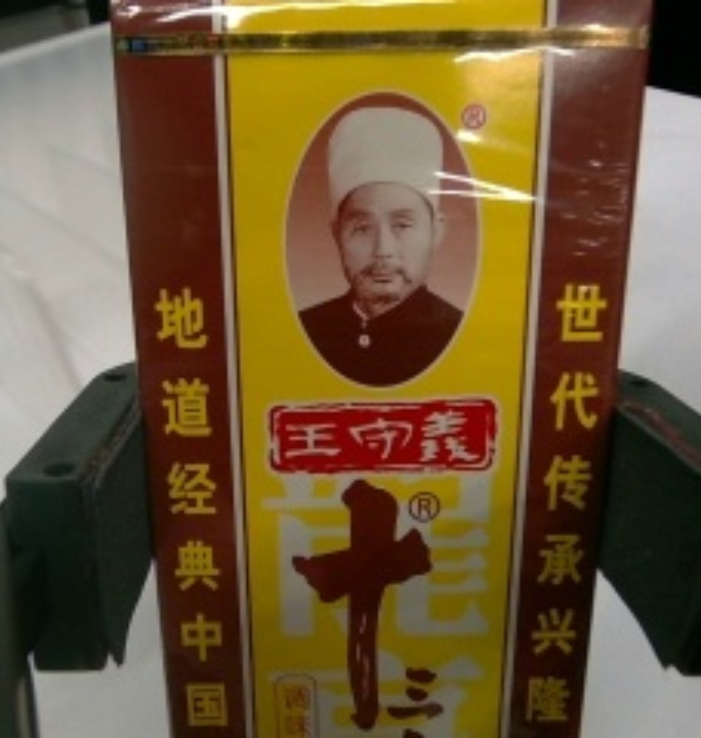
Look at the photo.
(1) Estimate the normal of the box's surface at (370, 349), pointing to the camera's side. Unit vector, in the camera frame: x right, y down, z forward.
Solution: x=0.07, y=0.25, z=-0.97
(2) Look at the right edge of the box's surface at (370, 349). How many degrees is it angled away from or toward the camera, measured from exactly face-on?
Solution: away from the camera by 6°
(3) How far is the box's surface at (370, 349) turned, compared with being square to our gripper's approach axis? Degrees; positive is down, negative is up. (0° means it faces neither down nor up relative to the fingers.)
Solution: -3
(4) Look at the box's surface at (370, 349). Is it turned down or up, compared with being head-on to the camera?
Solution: down
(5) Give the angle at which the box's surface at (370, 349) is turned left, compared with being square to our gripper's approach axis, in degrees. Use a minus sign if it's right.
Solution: 0
